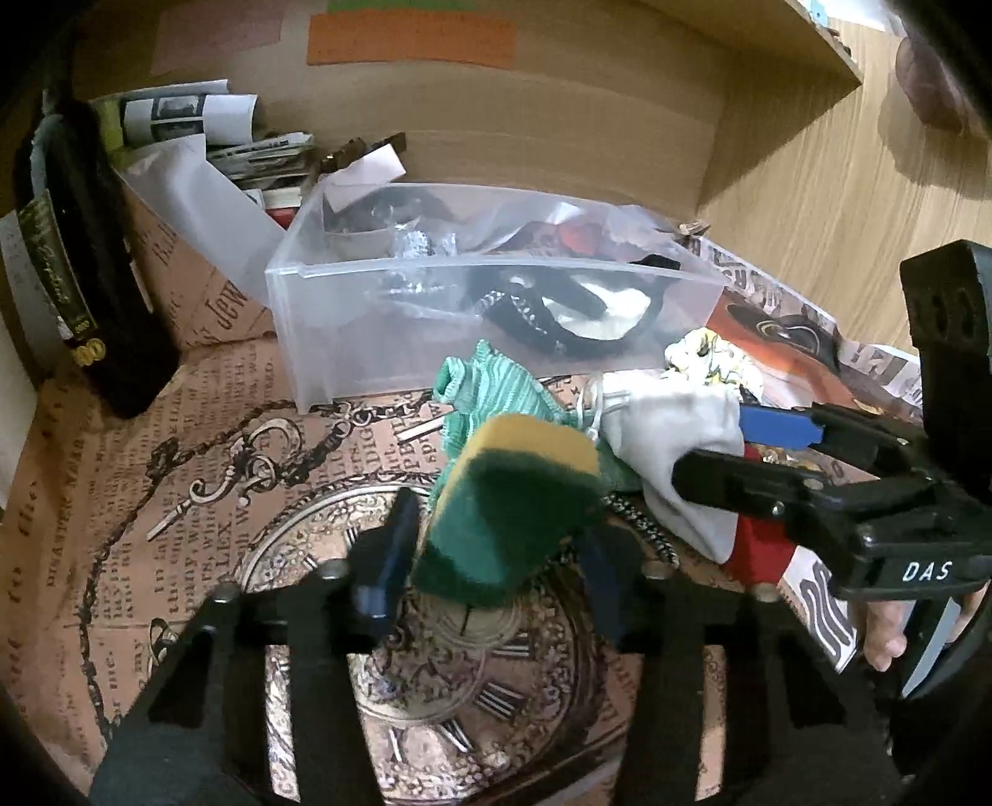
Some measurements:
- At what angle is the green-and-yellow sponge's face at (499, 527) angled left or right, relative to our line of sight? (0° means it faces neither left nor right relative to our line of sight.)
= left by 3°
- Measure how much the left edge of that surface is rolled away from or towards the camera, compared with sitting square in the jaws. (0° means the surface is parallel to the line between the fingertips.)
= away by 3°
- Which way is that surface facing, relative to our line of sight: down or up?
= down
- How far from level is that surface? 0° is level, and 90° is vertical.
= 75°
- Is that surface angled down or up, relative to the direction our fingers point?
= down
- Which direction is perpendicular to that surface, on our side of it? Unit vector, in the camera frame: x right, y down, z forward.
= (-0.05, 0.43, -0.90)
